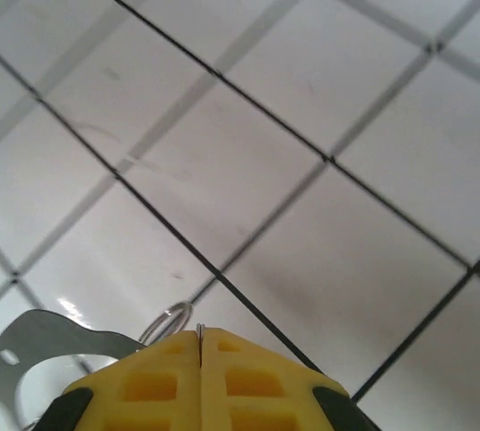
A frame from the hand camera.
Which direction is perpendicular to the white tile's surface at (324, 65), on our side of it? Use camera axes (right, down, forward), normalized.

[-0.06, -0.23, -0.97]

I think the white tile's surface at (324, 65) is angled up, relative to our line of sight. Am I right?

Yes

